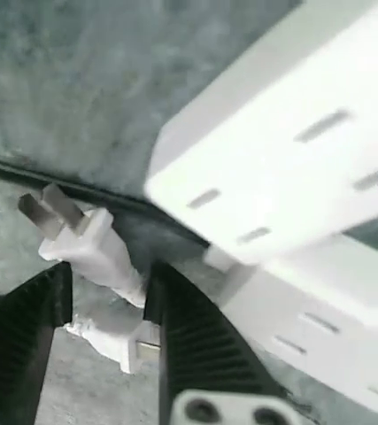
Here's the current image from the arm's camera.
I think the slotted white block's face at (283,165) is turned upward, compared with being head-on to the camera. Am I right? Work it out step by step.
Normal (right, down, forward): (-0.15, 0.69, -0.71)
Result: no
